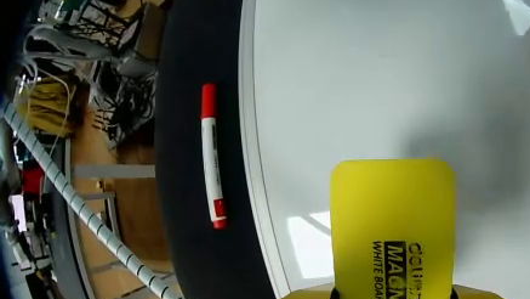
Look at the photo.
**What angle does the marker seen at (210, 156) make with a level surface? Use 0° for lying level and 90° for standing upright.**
1°

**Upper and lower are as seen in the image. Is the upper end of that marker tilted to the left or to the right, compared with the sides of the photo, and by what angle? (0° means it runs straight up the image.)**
to the left by 5°

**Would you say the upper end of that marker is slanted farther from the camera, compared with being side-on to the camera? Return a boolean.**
true

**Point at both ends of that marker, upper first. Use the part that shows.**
(209, 83) and (221, 228)

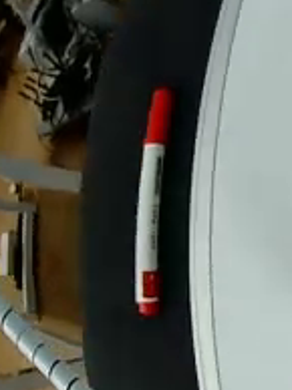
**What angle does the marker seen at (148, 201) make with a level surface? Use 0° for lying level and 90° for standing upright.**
0°

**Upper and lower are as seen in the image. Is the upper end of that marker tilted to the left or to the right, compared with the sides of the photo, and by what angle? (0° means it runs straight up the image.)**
to the right by 4°

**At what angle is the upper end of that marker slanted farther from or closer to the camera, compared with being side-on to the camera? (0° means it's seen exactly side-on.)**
farther from the camera by 7°

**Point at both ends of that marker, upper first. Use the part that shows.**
(164, 89) and (148, 314)

